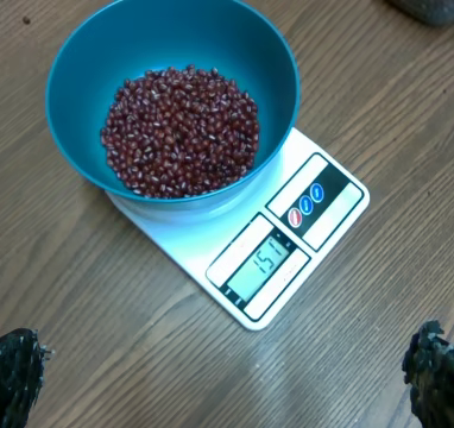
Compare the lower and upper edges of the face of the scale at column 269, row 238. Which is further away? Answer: Upper.
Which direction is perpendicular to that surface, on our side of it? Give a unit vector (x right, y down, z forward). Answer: (0.06, -0.25, -0.97)
